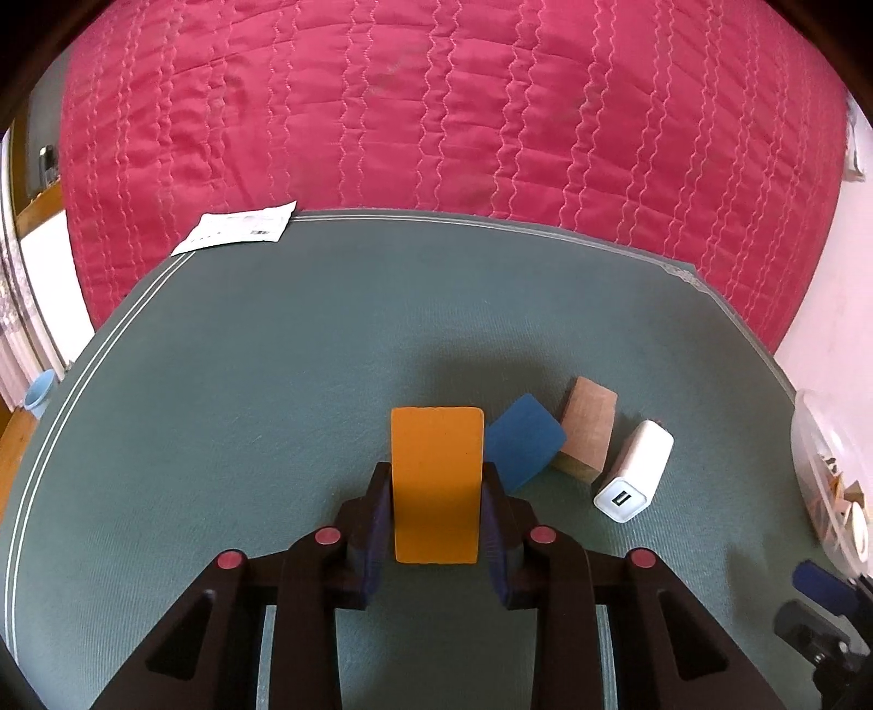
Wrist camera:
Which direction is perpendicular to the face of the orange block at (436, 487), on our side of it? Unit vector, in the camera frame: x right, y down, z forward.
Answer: [-0.03, 0.01, -1.00]
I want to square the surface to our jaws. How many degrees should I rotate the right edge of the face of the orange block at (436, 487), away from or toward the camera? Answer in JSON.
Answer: {"turn": "away", "degrees": 2}
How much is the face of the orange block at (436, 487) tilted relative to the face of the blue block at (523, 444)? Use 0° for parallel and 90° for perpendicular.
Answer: 33°
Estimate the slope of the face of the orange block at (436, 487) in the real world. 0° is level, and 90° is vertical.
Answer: 49°
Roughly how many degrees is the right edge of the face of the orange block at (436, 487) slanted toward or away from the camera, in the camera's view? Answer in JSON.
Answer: {"direction": "toward", "degrees": 2}
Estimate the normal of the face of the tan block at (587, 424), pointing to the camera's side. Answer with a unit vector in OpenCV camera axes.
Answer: [0.09, -0.74, -0.67]
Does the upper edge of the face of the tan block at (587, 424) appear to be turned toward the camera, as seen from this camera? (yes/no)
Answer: no
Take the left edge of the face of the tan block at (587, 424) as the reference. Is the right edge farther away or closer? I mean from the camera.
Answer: farther away
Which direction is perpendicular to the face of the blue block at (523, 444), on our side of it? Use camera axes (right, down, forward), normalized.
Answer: [-0.48, -0.30, -0.83]
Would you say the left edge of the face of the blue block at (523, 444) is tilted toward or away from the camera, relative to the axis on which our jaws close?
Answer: away
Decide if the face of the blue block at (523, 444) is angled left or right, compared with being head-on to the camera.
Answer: left
